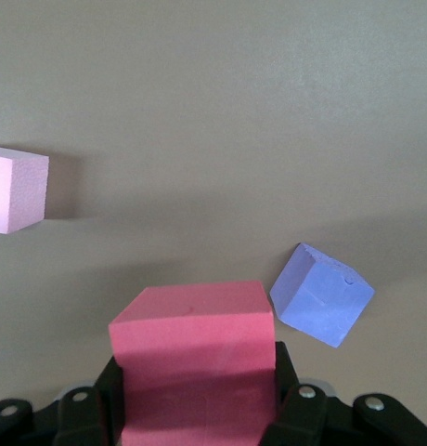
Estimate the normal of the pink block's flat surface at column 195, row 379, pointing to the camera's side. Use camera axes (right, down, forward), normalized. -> (-0.08, 0.04, -1.00)
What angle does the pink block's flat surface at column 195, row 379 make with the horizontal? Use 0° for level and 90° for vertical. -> 11°.
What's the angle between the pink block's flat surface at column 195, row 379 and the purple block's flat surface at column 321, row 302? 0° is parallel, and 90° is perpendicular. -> 10°.
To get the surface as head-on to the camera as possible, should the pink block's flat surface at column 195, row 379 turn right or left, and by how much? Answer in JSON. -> {"turn": "right", "degrees": 8}
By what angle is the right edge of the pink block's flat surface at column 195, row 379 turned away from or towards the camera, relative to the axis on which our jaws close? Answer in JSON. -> {"direction": "towards", "degrees": 3}
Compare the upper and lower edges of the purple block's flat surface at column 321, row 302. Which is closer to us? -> Upper.
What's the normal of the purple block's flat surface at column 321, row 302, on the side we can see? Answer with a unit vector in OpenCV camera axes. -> (-0.01, 0.20, -0.98)
